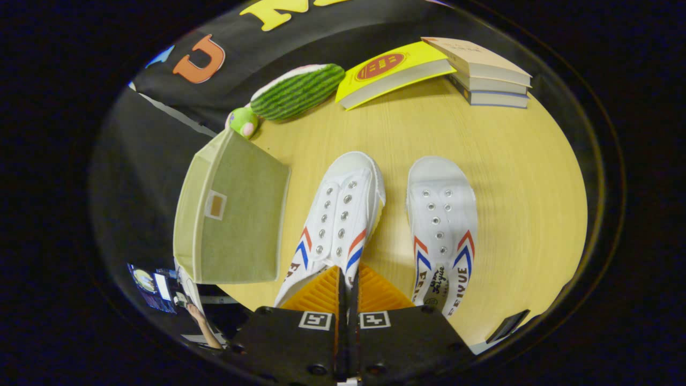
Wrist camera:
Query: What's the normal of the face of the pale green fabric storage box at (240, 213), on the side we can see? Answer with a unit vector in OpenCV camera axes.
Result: [0.92, -0.08, -0.38]
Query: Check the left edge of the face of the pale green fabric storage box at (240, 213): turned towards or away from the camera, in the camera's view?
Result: Towards
